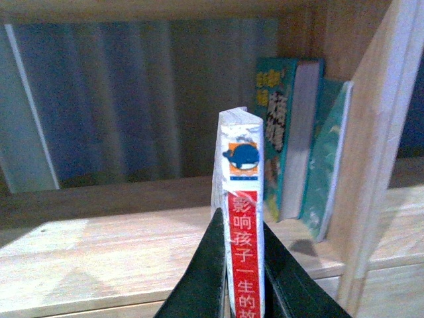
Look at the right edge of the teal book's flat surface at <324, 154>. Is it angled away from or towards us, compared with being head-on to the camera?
towards us
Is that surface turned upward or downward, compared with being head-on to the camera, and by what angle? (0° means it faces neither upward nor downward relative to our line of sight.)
downward by 6 degrees
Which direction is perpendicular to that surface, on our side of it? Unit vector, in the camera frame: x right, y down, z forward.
[-0.99, 0.07, -0.13]
